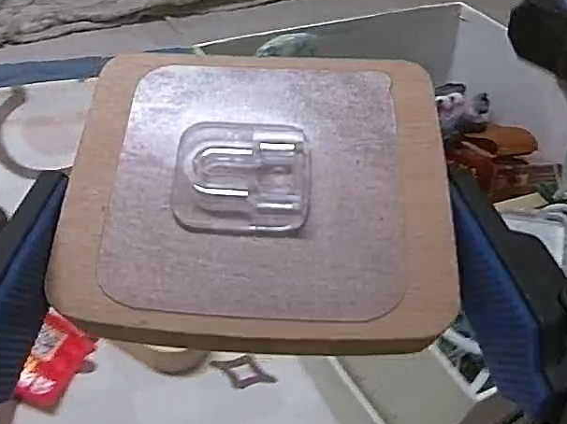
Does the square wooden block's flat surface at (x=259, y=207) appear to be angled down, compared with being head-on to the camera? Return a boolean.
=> False
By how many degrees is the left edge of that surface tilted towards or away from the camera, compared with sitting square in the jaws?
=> 2° away.
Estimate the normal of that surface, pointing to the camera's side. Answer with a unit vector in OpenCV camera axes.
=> x=0.03, y=-0.38, z=-0.93
